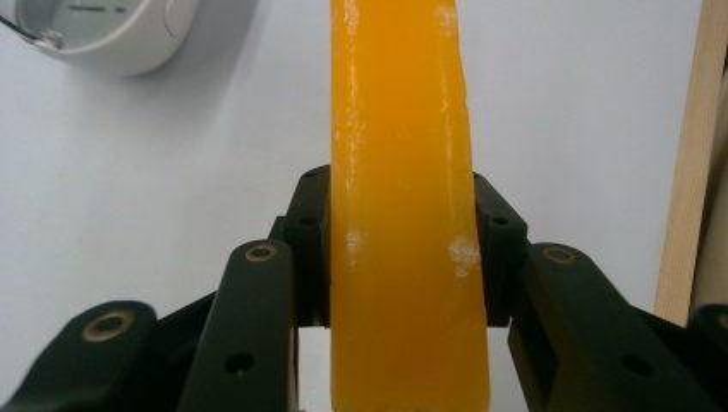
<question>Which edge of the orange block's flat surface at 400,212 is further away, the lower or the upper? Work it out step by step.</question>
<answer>Normal (right, down, forward): [0.00, -0.23, -0.97]
Result: Upper.</answer>
